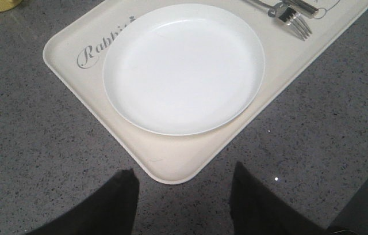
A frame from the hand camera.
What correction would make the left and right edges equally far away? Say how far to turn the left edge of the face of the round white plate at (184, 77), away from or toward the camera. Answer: turn it toward the camera by 7°
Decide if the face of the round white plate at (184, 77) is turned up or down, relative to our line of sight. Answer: up
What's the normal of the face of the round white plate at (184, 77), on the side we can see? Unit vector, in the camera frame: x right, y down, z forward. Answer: [-0.10, -0.47, -0.88]
